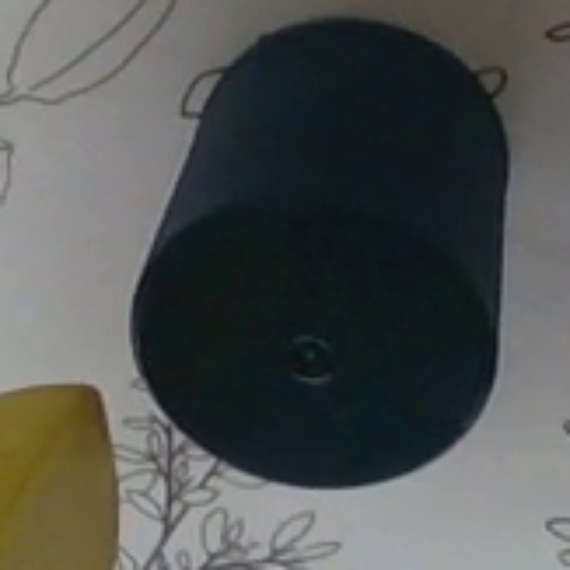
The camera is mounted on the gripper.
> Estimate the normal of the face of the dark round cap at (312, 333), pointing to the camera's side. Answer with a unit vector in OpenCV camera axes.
(-0.20, 0.58, -0.79)
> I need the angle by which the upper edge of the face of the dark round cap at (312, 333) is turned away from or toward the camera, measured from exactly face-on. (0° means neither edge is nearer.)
38° toward the camera
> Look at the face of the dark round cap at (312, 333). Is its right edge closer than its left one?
Yes
